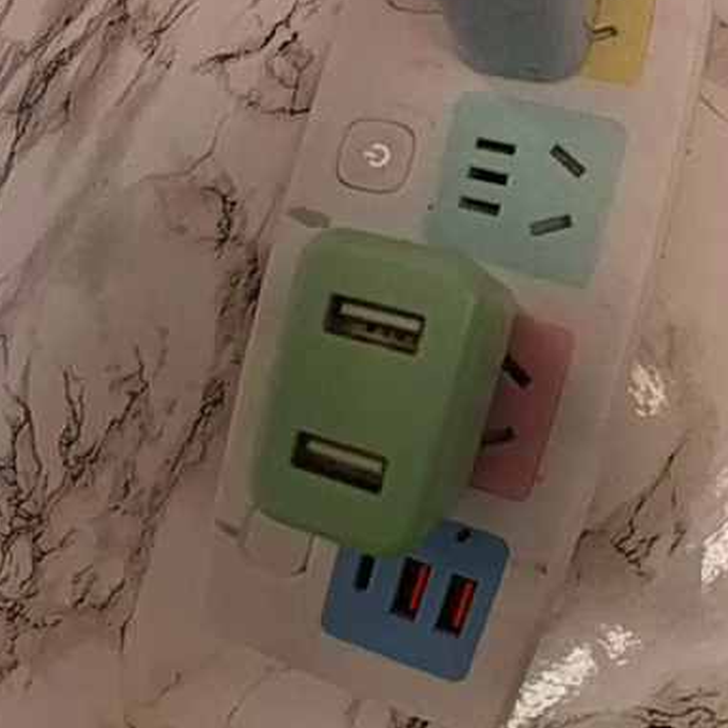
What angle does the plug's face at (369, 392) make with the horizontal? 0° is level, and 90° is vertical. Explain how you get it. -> Normal (right, down, forward): (-0.31, 0.01, -0.95)
Up: (-0.33, 0.01, -0.94)
Result: 2 degrees
